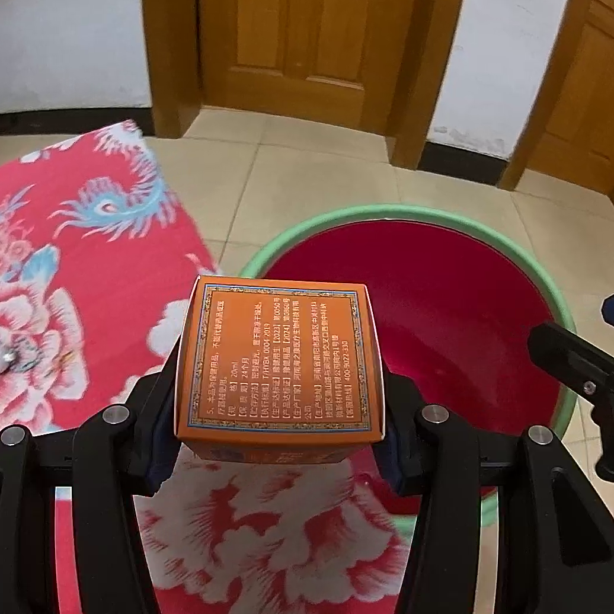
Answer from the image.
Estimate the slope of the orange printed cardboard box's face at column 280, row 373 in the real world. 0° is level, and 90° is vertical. 6 degrees
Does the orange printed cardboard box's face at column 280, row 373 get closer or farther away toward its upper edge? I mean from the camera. Farther away
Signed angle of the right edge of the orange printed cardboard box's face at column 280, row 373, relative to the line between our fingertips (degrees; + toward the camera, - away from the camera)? -5
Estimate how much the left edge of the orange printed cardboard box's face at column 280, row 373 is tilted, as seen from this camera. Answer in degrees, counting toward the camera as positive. 6
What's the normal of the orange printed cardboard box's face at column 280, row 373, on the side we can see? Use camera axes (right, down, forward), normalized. (0.16, -0.46, -0.87)
